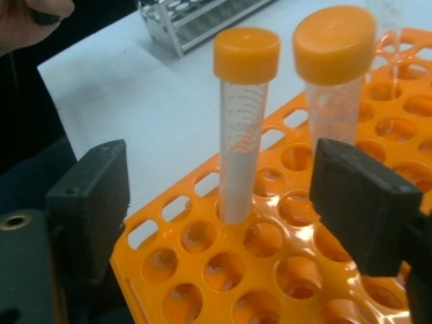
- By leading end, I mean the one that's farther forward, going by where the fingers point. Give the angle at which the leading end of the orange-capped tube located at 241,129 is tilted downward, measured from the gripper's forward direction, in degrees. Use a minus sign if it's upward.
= 64
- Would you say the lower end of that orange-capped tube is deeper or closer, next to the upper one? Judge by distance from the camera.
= Deeper.
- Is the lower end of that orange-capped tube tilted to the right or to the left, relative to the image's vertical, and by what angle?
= 4 deg left.
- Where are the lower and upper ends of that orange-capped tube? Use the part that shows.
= 233,223 and 249,27
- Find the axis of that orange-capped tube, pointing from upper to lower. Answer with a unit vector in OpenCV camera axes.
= (0.00, 0.71, 0.70)
